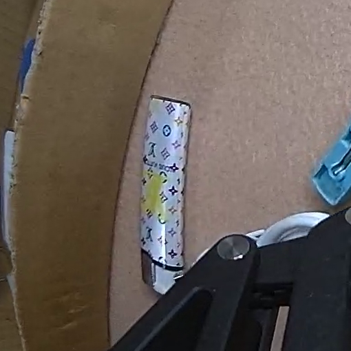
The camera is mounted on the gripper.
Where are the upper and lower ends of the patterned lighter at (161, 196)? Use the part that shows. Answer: (170, 99) and (163, 294)
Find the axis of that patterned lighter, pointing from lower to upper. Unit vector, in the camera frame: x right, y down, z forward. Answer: [0.12, -0.98, -0.15]
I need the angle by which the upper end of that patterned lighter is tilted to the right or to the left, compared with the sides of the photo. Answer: 2 degrees to the right
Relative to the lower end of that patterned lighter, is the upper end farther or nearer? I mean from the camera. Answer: nearer
